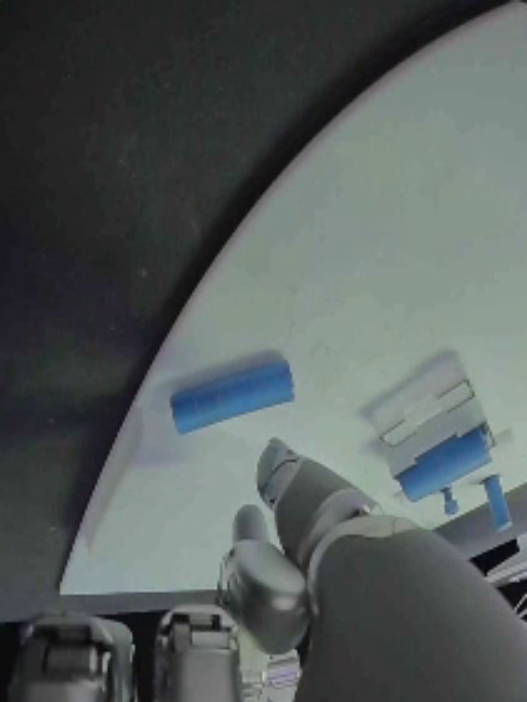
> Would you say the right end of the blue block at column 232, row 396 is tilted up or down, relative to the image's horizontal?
Up
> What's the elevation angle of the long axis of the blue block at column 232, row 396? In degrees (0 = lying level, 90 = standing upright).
1 degree
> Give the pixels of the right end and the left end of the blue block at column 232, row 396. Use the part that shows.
column 291, row 380 and column 173, row 416
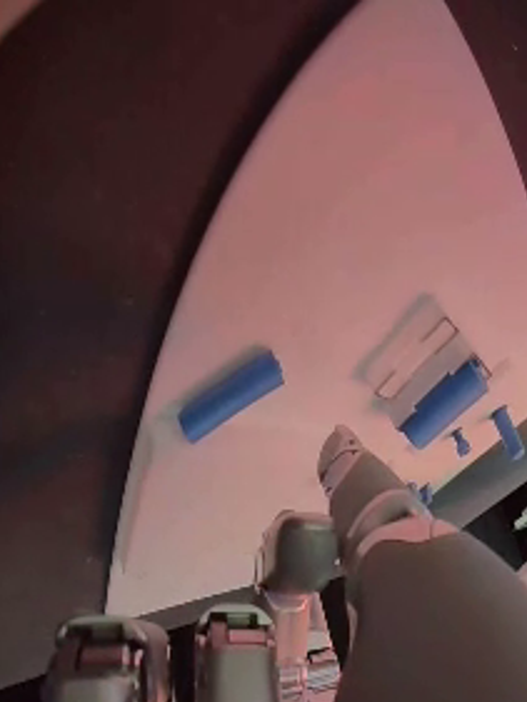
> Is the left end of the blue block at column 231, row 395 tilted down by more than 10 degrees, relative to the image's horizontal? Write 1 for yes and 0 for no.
1
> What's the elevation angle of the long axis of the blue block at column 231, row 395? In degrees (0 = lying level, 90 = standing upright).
0 degrees
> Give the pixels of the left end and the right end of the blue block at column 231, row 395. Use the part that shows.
column 183, row 429 and column 279, row 365
